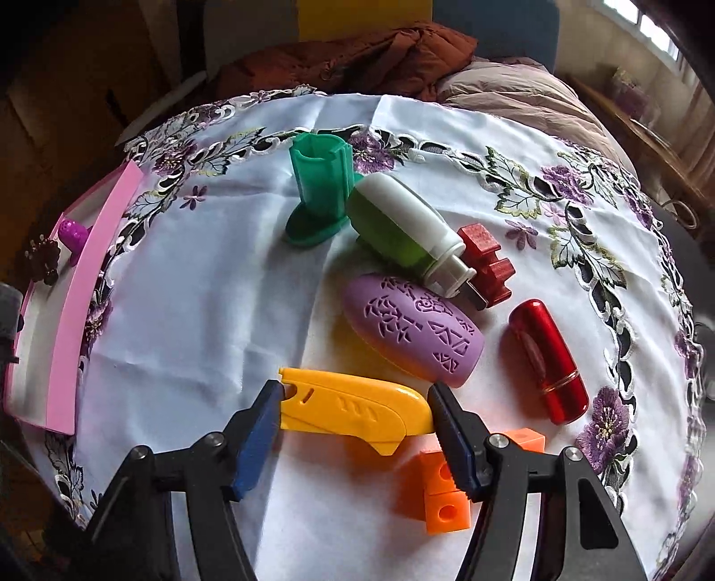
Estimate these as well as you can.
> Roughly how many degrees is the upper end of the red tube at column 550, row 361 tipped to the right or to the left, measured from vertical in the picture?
left by 21°
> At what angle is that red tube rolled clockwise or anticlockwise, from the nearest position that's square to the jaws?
anticlockwise by 19°
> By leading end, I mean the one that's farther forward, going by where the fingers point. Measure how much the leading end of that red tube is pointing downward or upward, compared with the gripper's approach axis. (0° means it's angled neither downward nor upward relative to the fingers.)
up by 50°
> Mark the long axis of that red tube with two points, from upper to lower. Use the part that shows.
column 524, row 301 and column 570, row 422
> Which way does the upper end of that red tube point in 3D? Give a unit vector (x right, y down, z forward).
(-0.26, -0.84, 0.47)
